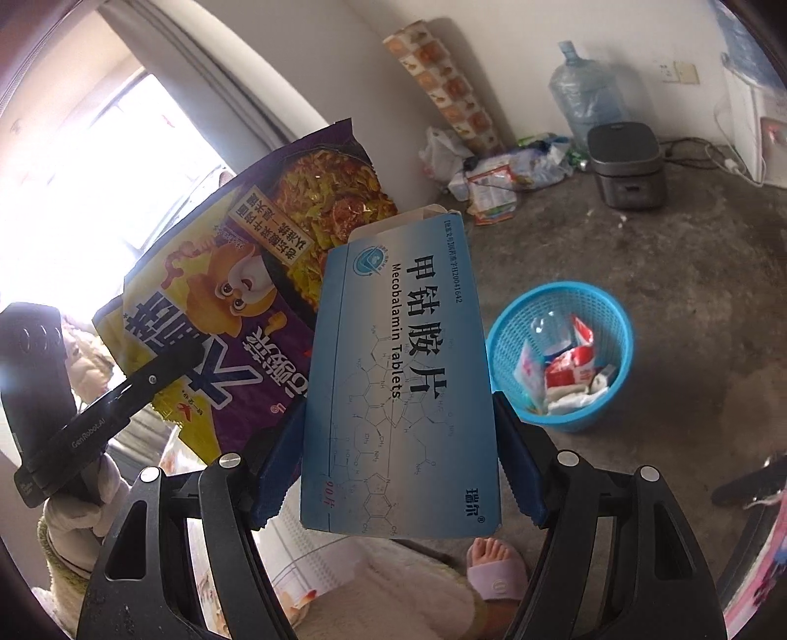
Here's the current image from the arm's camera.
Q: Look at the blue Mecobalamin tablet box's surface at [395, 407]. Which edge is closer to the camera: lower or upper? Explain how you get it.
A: Normal (right, down, forward): (-0.32, -0.48, -0.82)
Result: the lower edge
